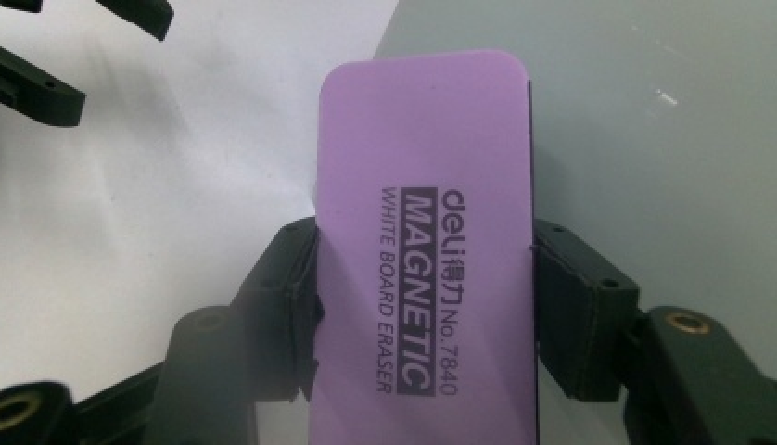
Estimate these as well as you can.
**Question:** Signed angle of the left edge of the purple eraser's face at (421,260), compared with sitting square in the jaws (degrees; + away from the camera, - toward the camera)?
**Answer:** 11

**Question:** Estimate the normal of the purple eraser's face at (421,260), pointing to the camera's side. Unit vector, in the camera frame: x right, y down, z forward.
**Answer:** x=-0.17, y=-0.15, z=-0.97

